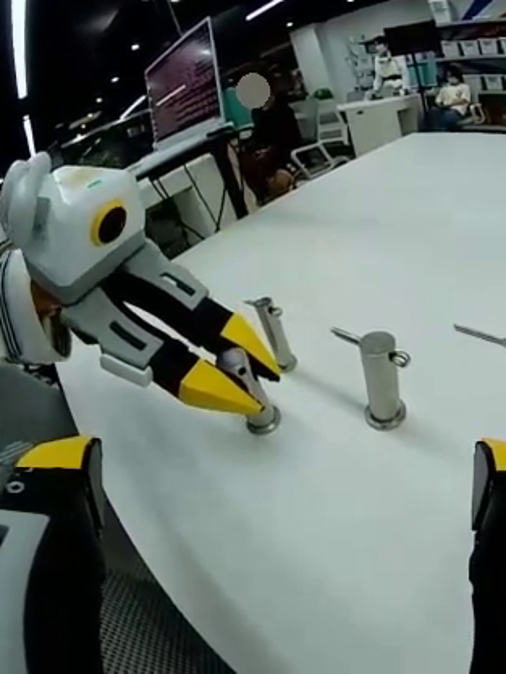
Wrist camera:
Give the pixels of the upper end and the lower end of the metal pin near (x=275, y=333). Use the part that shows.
(x=261, y=295) and (x=289, y=370)
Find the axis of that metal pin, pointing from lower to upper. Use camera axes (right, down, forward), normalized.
[-0.31, -0.74, -0.59]
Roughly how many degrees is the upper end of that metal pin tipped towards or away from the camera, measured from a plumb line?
1° towards
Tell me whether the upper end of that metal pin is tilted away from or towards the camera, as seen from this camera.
towards
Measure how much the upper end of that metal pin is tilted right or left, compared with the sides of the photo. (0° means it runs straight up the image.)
20° left
